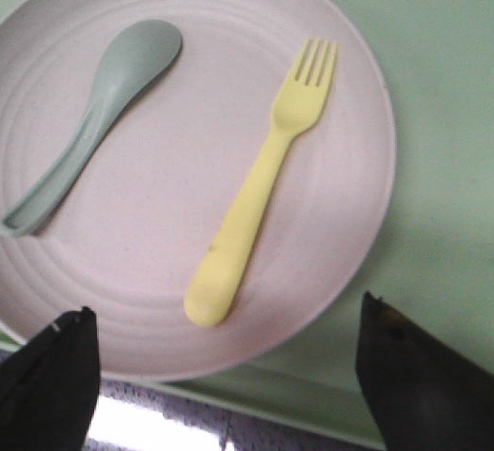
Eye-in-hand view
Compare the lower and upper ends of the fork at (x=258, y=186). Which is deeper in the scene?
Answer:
the upper end
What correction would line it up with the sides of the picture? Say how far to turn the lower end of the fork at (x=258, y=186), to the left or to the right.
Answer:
turn it 24° to the right
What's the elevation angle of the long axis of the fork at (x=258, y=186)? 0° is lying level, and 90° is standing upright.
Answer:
1°
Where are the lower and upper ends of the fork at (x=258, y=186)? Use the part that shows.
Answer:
(x=196, y=324) and (x=326, y=39)
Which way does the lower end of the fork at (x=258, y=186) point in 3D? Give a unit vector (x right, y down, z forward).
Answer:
[-0.40, 0.88, -0.26]
